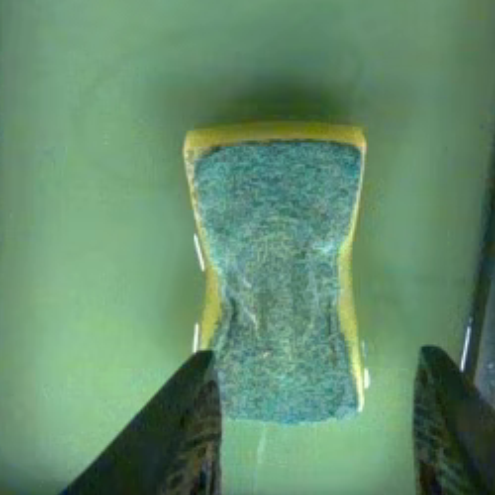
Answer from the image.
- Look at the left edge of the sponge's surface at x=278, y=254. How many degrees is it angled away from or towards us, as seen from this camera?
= 1° away
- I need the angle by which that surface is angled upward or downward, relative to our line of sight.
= 18° down
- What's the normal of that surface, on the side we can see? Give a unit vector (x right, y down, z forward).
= (-0.06, 0.31, -0.95)
